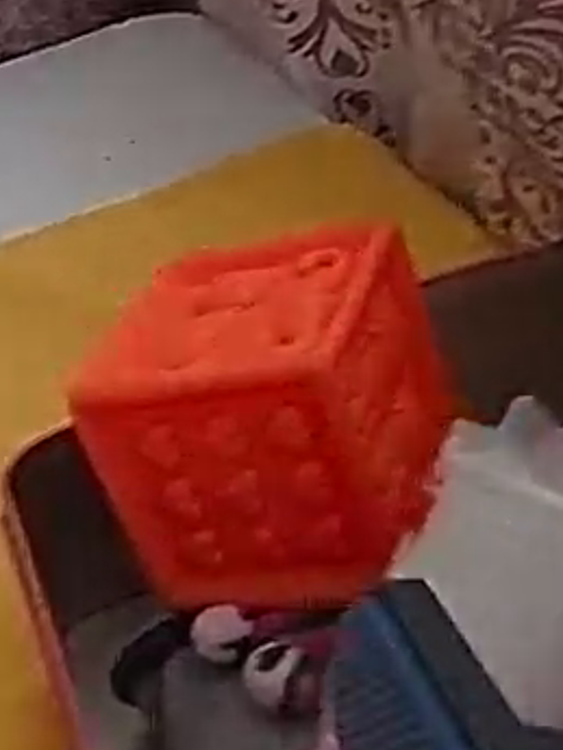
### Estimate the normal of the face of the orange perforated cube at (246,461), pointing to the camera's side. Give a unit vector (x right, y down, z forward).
(-0.30, 0.47, -0.83)

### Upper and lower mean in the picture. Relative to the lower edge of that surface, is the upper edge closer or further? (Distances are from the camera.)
Closer.

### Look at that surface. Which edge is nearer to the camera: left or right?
Right.

